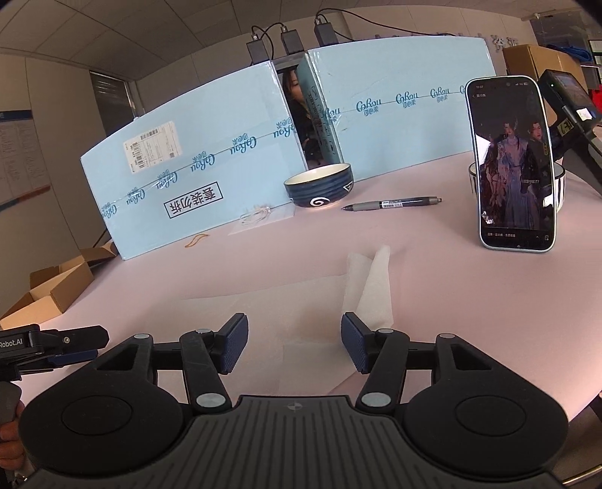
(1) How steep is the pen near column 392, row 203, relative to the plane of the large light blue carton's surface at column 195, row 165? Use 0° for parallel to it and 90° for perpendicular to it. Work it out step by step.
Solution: Ends: right column 441, row 199; left column 342, row 208
Axis, left to right (right, down, forward): (0.82, -0.04, -0.56)
Other normal: (0.03, 0.39, -0.92)
Result: 32 degrees
